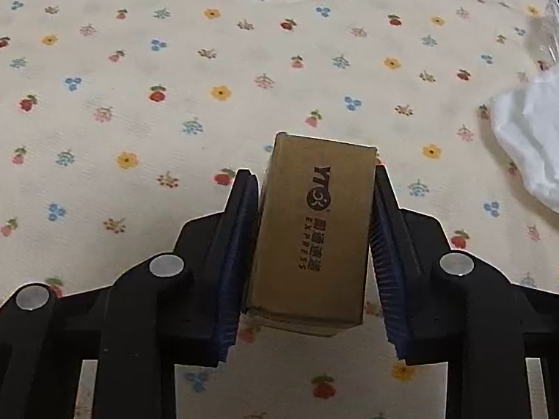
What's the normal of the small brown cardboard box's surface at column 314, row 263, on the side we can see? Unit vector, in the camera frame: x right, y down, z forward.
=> [0.05, -0.25, -0.97]
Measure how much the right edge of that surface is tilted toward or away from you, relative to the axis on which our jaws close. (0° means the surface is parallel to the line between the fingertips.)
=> 5° away from me
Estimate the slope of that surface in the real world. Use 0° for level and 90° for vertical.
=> 11°
